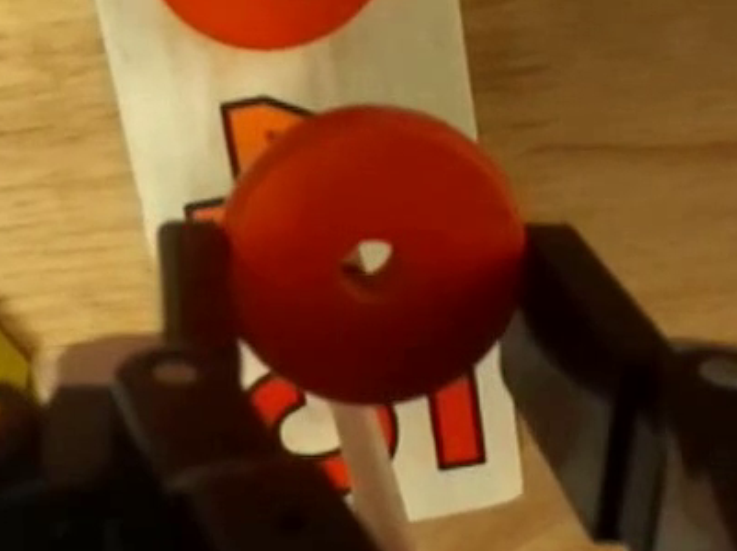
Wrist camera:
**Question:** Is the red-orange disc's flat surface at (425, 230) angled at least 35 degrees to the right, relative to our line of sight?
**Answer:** Nope

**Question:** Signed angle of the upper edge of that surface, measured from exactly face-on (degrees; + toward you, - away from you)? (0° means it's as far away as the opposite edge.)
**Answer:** 16

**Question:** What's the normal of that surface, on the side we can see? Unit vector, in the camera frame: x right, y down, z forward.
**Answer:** (0.18, 0.31, -0.93)

